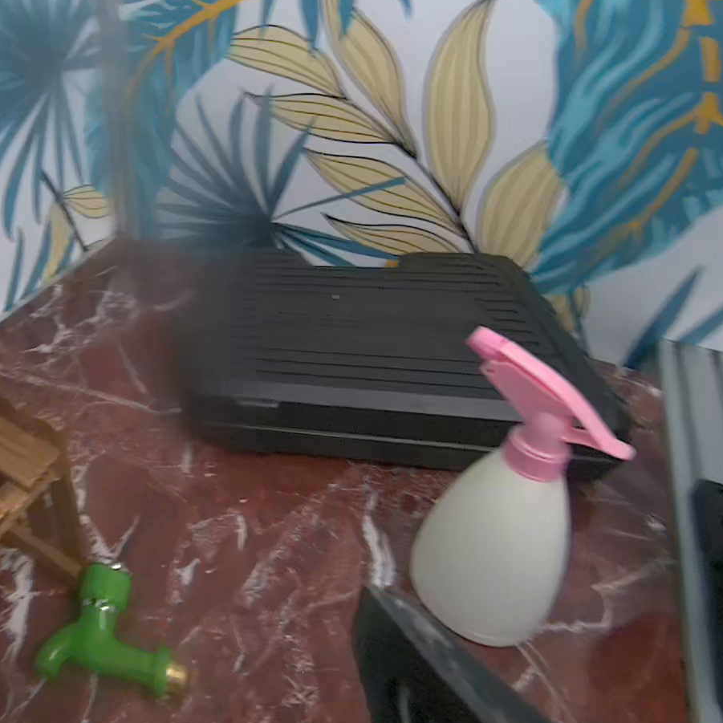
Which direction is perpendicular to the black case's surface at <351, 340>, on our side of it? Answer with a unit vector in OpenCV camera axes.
x=0.17, y=-0.77, z=-0.61
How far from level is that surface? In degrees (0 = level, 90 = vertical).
1 degree
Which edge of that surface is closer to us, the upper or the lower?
The lower edge
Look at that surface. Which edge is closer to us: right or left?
The left edge
